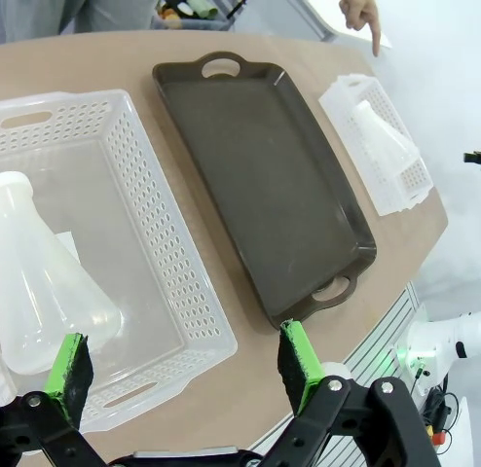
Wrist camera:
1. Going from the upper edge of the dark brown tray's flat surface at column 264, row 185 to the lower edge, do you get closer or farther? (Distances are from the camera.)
Closer.
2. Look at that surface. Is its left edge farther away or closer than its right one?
Closer.
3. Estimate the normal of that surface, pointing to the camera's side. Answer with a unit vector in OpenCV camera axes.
x=0.57, y=-0.29, z=-0.77
